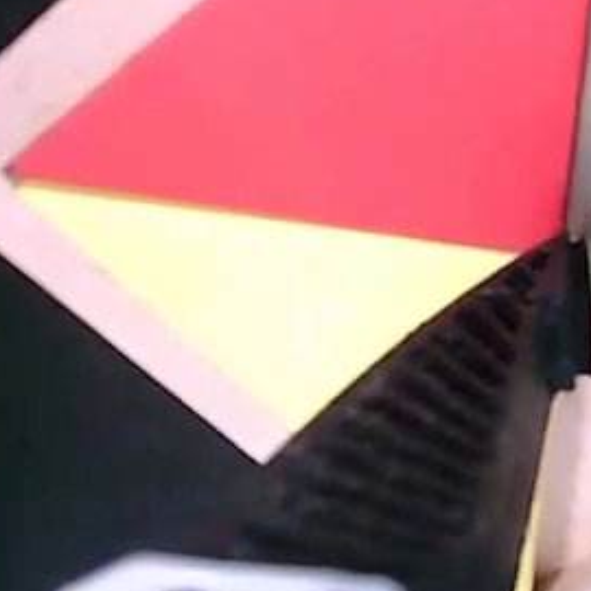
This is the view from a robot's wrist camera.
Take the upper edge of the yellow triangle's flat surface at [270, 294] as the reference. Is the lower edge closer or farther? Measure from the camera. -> Farther.
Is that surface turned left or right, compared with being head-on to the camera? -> Left.
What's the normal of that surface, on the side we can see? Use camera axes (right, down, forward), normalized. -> (-0.31, 0.58, -0.75)
